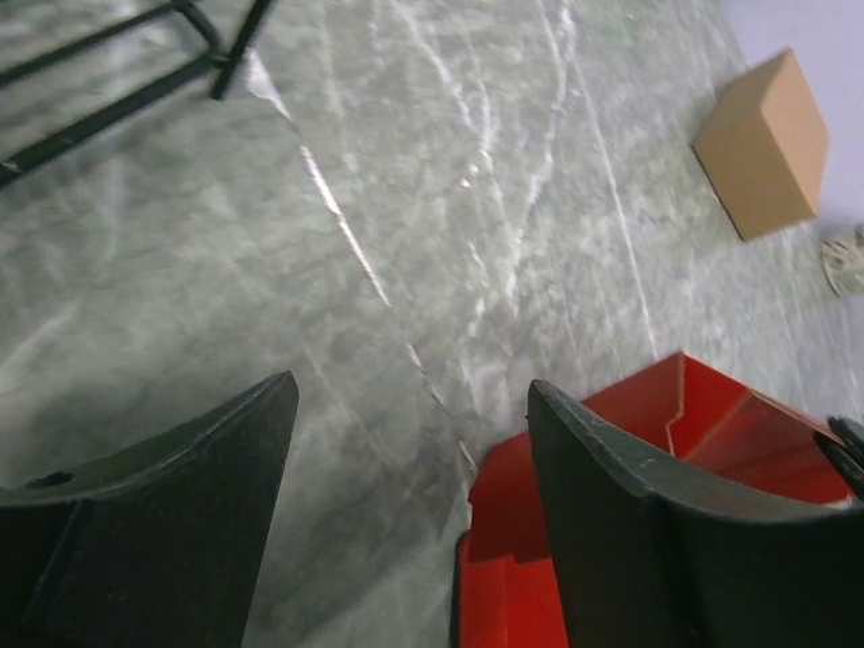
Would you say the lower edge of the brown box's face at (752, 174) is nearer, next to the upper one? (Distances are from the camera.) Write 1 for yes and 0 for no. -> 0
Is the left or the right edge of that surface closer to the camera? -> the right edge
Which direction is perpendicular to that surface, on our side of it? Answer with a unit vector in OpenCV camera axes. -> x=-0.55, y=0.58, z=-0.60
